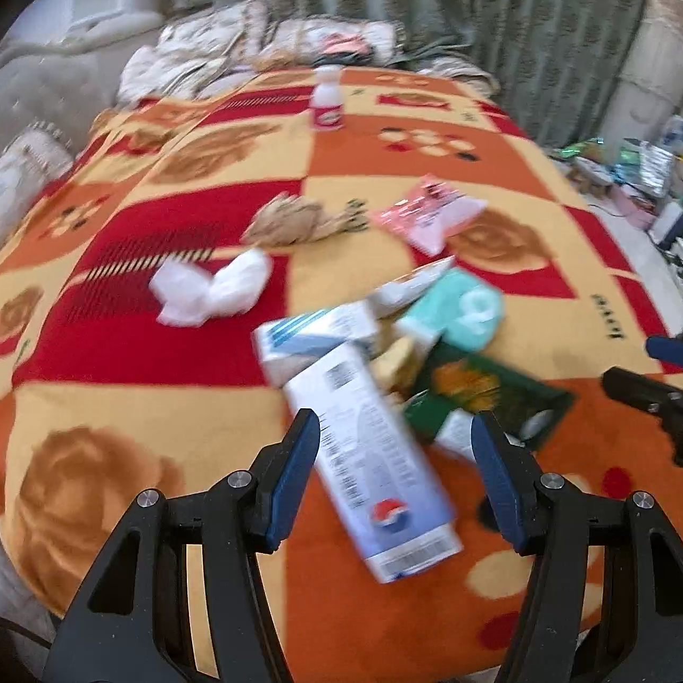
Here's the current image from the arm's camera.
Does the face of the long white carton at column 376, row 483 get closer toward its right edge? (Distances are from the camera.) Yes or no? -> yes
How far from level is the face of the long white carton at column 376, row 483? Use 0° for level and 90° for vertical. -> 23 deg
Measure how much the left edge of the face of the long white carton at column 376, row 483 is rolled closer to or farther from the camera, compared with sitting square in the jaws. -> farther by 12 deg
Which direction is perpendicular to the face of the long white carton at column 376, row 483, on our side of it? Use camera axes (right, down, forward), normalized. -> (-0.34, -0.33, -0.88)
